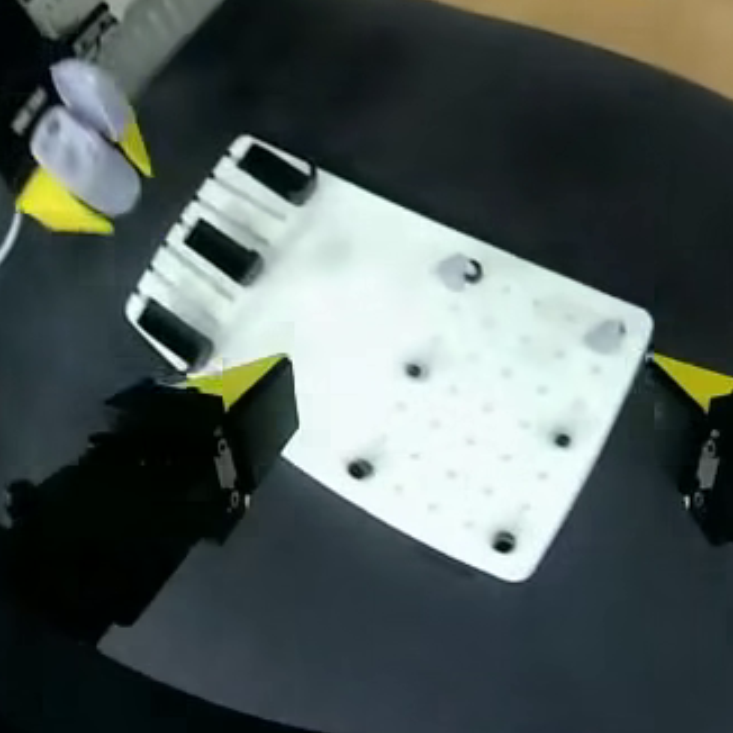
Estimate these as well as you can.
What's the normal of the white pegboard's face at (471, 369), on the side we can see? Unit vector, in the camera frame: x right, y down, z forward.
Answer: [-0.30, -0.14, -0.95]
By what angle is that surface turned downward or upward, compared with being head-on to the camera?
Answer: 7° upward.
